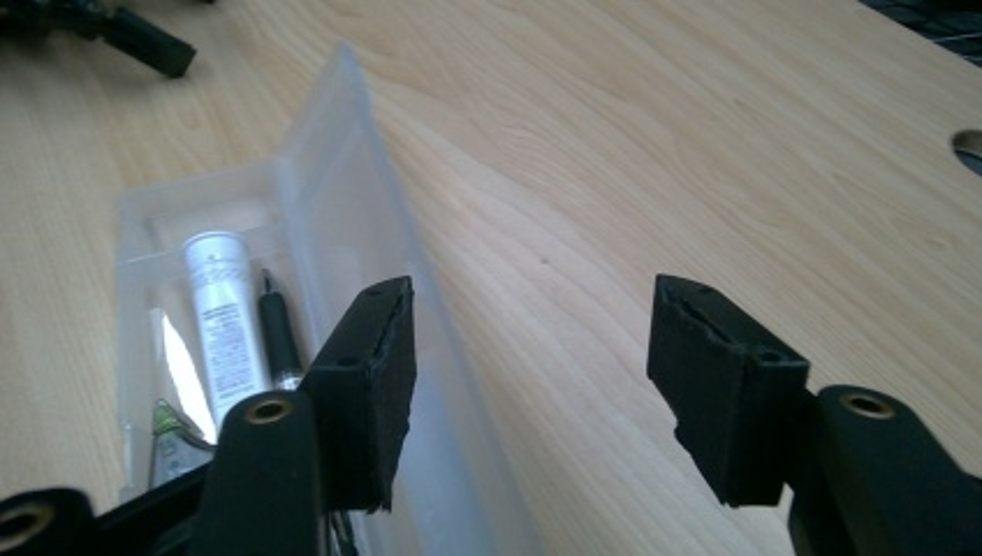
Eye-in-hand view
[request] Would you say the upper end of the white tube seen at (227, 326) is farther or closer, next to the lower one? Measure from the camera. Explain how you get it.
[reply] Ends: upper (211, 232); lower (244, 421)
Axis, lower to upper (right, down, forward): [-0.38, -0.80, 0.46]
Result: farther
